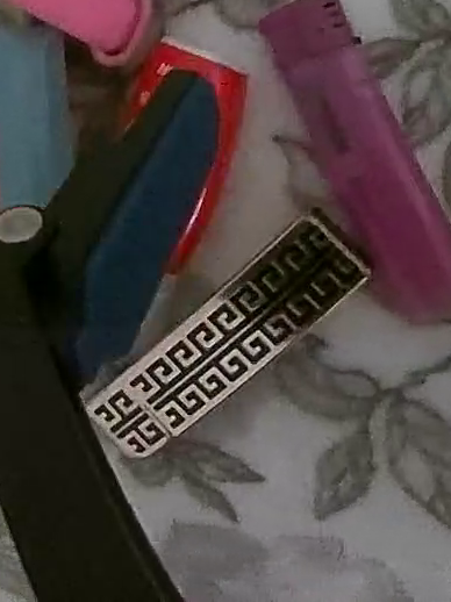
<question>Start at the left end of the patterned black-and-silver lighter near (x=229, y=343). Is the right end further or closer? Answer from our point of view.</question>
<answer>closer</answer>
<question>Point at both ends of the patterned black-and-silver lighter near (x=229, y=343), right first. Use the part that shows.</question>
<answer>(x=344, y=237) and (x=111, y=443)</answer>
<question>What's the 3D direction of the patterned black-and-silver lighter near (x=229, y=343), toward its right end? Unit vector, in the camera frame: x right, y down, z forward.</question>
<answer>[0.68, -0.66, -0.31]</answer>
